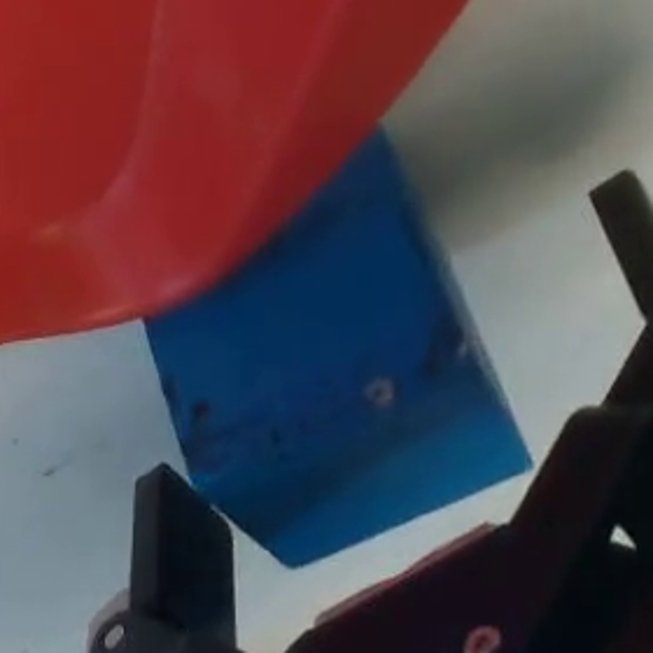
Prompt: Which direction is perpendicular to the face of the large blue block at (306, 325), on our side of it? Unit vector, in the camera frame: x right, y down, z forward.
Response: x=-0.32, y=-0.35, z=-0.88

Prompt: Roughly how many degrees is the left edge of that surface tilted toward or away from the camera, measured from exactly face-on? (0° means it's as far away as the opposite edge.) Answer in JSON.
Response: {"direction": "away", "degrees": 21}

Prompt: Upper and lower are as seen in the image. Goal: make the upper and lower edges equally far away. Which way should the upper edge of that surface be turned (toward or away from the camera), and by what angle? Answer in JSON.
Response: {"turn": "toward", "degrees": 22}

